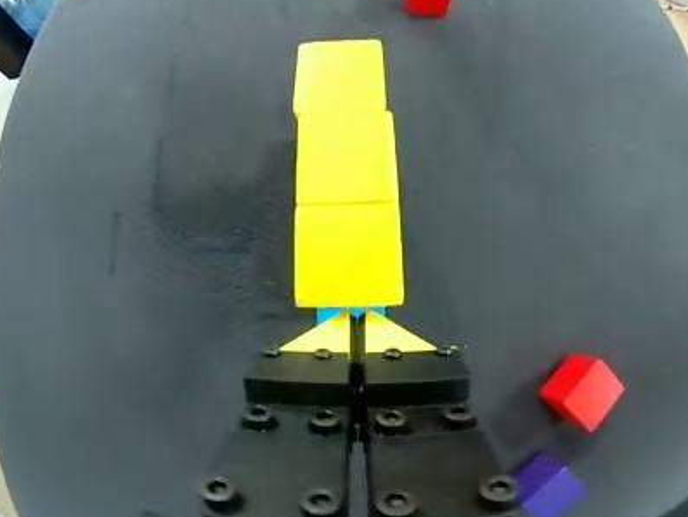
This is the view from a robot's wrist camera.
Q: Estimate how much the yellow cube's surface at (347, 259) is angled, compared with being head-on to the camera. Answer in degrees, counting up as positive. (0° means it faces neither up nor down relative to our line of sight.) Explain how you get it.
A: Normal (right, down, forward): [-0.05, -0.10, -0.99]
Result: 6
